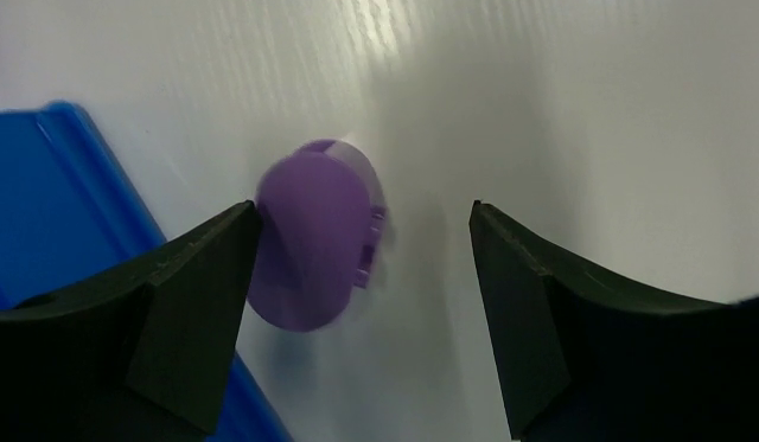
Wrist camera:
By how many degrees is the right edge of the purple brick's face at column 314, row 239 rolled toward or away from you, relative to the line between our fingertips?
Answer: toward by 3 deg
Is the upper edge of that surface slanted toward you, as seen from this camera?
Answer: yes
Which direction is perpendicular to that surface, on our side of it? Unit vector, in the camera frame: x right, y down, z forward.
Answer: (-0.05, 0.32, -0.95)
